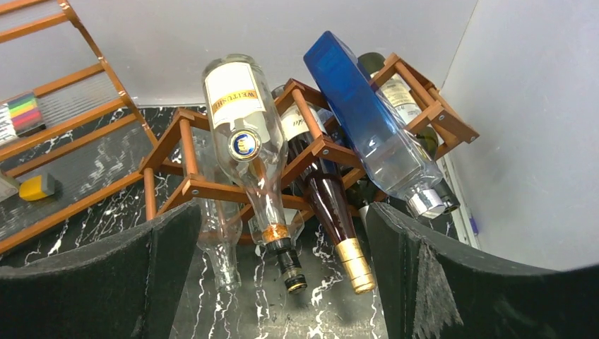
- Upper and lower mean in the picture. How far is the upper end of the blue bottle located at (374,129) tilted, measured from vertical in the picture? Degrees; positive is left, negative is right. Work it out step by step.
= Ends: upper (314,40); lower (434,218)
Result: 34
